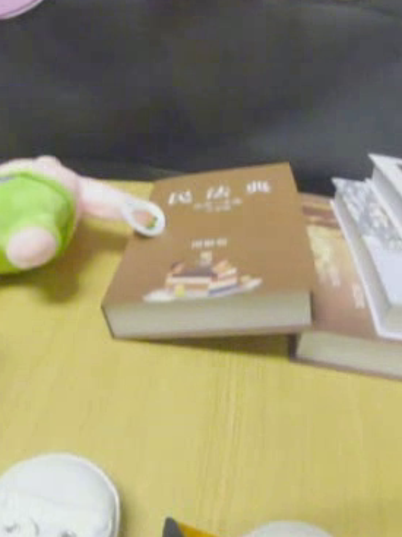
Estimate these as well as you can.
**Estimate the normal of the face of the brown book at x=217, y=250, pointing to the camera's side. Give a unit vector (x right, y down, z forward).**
x=-0.19, y=-0.83, z=-0.52

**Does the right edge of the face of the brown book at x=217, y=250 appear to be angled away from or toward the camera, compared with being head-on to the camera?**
toward the camera

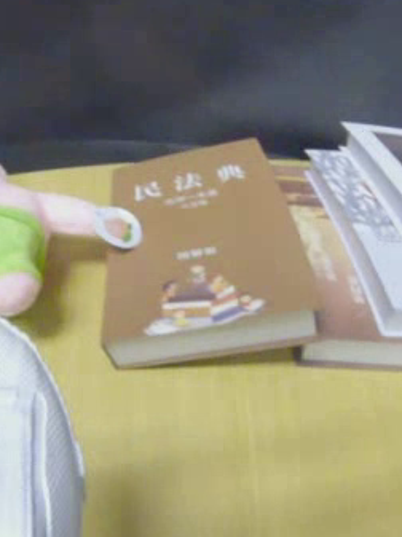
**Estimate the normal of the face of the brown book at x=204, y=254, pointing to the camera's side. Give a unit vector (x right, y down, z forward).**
x=-0.25, y=-0.70, z=-0.67

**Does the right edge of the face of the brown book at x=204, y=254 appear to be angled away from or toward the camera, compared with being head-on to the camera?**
toward the camera

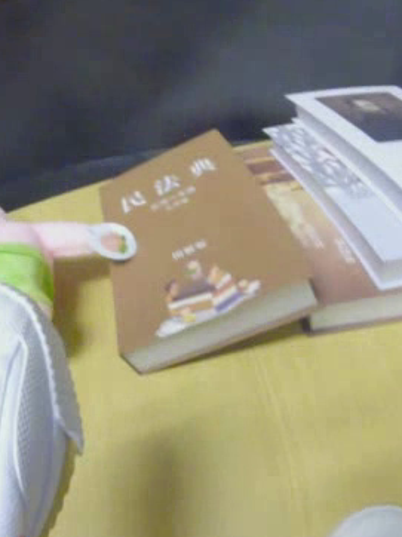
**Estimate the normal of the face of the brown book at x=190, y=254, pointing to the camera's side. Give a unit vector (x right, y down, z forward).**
x=-0.42, y=-0.62, z=-0.66

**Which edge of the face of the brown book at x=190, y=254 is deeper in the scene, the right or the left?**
the left edge

